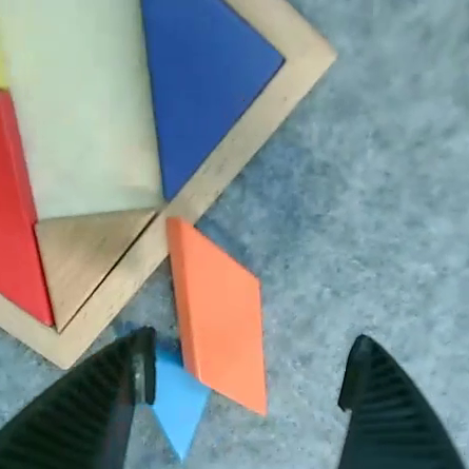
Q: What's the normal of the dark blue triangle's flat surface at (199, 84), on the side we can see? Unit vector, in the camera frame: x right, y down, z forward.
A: x=0.11, y=0.27, z=-0.96
